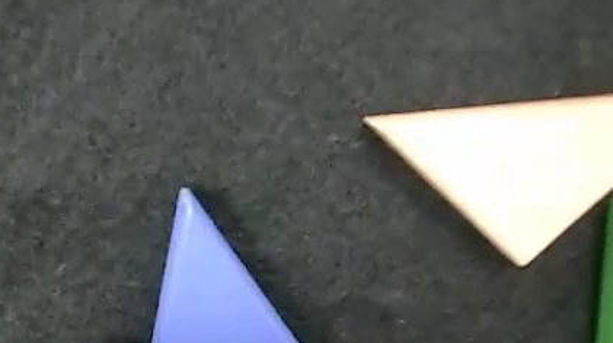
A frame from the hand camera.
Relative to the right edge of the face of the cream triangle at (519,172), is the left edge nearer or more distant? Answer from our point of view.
nearer
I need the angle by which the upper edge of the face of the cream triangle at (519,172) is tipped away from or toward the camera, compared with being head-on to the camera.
7 degrees toward
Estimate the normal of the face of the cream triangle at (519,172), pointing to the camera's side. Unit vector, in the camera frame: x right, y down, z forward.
(0.18, 0.09, -0.98)
